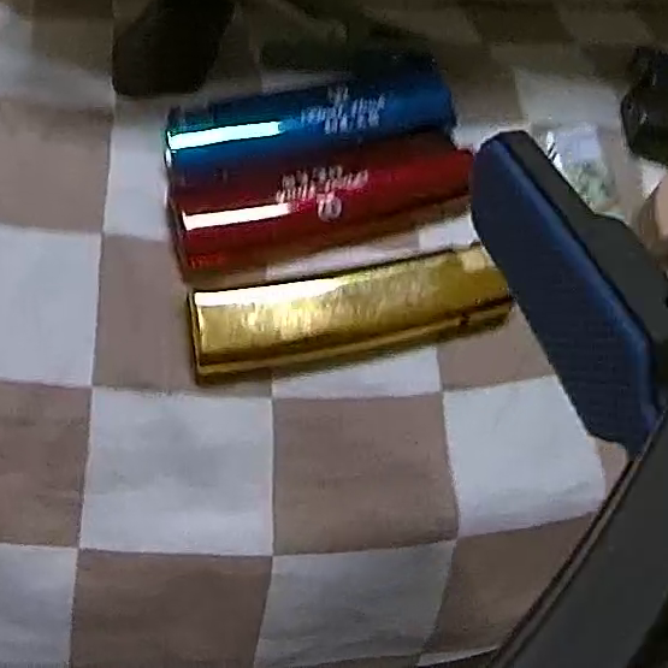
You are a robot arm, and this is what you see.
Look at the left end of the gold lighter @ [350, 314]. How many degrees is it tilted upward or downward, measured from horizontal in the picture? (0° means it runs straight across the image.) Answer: 12 degrees down
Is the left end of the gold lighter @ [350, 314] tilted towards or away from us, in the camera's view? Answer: towards
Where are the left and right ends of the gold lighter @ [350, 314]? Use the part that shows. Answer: [191, 340] and [506, 274]
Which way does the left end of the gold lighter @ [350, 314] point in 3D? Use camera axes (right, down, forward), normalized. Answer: x=-0.94, y=0.18, z=-0.30
